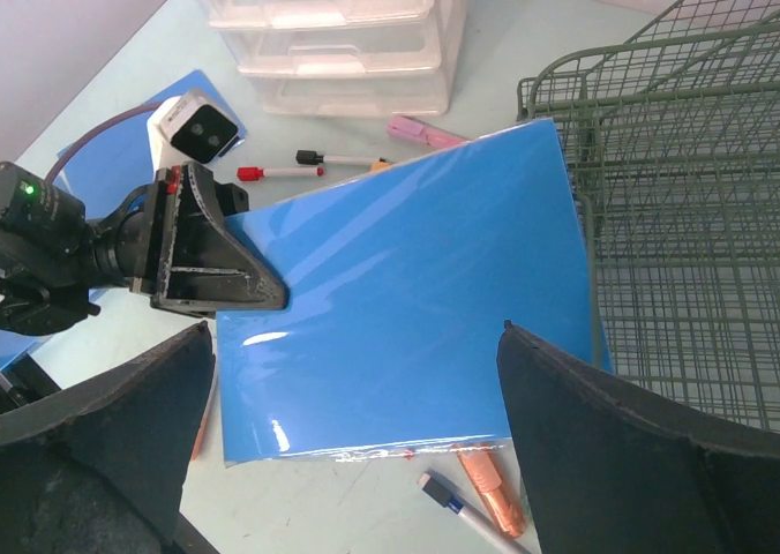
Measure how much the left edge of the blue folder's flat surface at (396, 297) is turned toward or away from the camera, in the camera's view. 19° away from the camera.
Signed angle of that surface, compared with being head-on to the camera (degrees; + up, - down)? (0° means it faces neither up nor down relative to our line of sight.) 10
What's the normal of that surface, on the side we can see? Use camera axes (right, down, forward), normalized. [-0.33, -0.21, -0.92]
